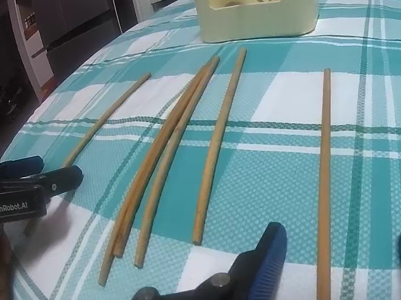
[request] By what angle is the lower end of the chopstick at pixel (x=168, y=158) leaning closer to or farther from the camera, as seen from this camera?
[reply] 47 deg closer
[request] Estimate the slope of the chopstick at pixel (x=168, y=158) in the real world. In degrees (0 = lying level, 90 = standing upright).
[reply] 0 deg
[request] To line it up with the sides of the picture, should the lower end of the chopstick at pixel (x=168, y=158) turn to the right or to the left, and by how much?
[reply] turn it 21 deg right
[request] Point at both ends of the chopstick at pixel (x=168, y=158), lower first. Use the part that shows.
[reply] (x=136, y=266) and (x=218, y=57)
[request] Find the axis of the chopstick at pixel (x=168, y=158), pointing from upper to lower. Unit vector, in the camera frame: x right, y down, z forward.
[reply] [-0.24, 0.70, -0.68]
